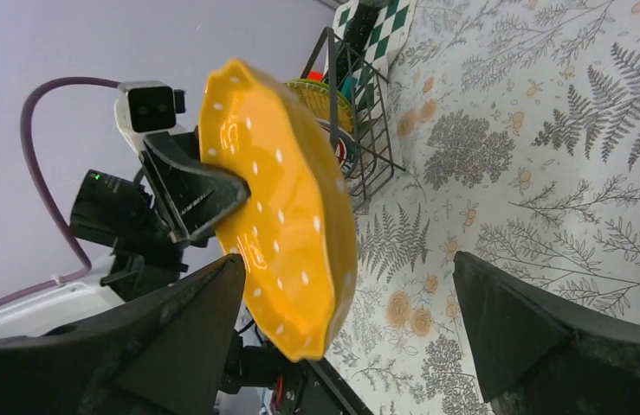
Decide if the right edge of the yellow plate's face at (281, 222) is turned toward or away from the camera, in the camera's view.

toward

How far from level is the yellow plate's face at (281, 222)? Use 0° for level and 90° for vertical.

30 deg

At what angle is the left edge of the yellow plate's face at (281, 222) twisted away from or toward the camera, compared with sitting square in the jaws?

52 deg away

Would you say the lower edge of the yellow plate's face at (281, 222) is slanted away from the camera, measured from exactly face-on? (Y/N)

Y

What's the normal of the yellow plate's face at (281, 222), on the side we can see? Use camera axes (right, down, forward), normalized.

[-0.83, 0.24, -0.50]

